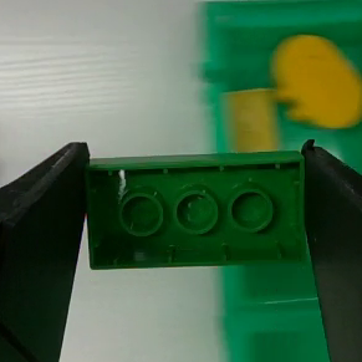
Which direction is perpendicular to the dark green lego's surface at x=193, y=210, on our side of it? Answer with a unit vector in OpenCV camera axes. [-0.04, 0.19, -0.98]
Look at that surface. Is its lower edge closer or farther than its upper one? farther
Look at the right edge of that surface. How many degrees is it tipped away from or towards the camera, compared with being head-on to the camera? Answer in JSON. {"direction": "towards", "degrees": 1}
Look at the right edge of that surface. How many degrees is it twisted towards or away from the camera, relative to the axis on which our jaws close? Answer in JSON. {"direction": "none", "degrees": 0}
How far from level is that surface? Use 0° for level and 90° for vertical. 8 degrees
